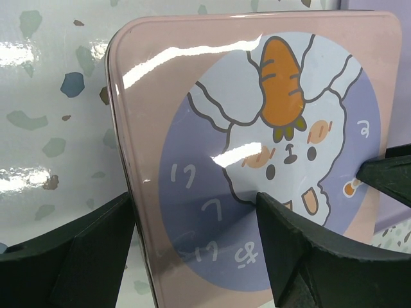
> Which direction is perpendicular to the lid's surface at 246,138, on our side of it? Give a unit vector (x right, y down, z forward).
[0.37, 0.22, -0.90]
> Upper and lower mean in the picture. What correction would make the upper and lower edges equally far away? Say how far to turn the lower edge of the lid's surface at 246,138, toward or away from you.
turn it 11° toward me
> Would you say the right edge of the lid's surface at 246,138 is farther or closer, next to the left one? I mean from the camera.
farther
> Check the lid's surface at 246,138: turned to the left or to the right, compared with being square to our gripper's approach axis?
to the right
